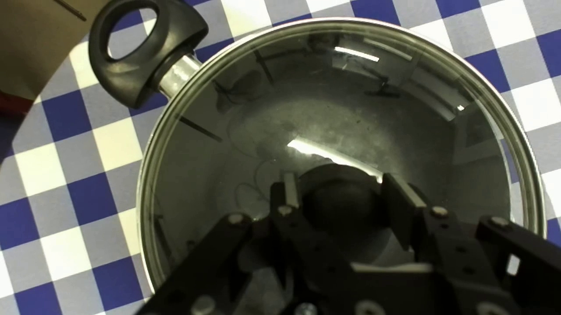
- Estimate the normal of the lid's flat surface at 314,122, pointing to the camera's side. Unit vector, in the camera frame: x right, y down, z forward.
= [-0.05, -0.02, -1.00]
